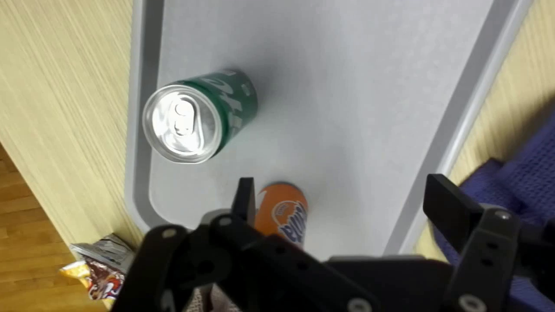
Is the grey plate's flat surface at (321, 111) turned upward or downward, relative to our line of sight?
Downward
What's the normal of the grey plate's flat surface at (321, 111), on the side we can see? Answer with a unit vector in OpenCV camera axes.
(-0.16, 0.36, -0.92)
